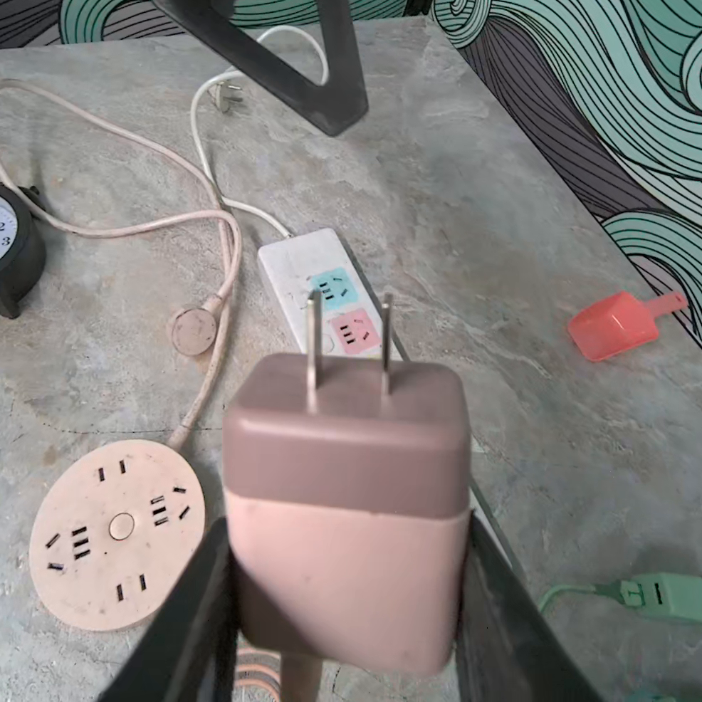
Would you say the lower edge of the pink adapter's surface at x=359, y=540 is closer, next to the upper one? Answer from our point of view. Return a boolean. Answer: False
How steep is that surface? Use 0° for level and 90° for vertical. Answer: 49 degrees.
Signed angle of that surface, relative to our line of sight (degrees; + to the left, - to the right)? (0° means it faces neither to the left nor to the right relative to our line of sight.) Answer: 6
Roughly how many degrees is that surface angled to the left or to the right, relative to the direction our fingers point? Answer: Left by 7 degrees.
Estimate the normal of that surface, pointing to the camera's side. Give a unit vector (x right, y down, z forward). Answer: x=-0.09, y=0.35, z=-0.93
